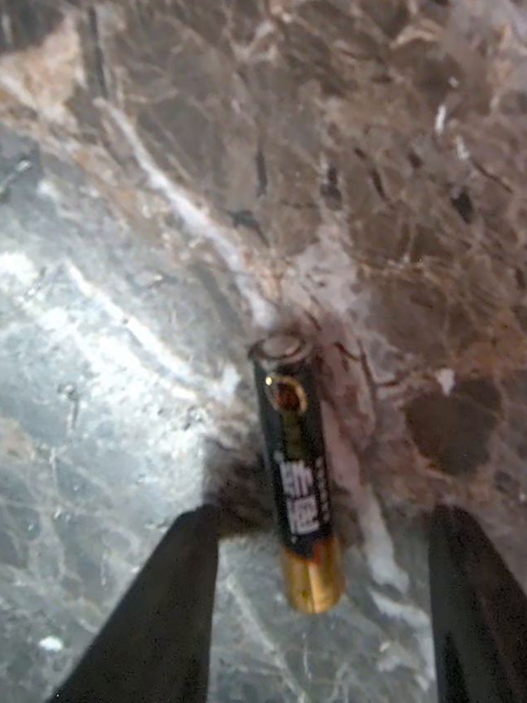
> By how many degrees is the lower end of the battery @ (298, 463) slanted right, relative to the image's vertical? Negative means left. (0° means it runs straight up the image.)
8
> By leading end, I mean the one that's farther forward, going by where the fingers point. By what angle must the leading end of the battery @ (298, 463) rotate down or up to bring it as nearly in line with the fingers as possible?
Turn it down by 74°
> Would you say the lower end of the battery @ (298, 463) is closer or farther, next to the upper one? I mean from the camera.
Farther
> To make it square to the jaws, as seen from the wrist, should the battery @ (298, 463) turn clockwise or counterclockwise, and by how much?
Turn it clockwise by 7°
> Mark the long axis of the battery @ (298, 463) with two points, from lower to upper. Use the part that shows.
(318, 613) and (280, 334)
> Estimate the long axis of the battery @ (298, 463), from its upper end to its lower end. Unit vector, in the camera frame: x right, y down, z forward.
[0.15, 0.91, 0.38]
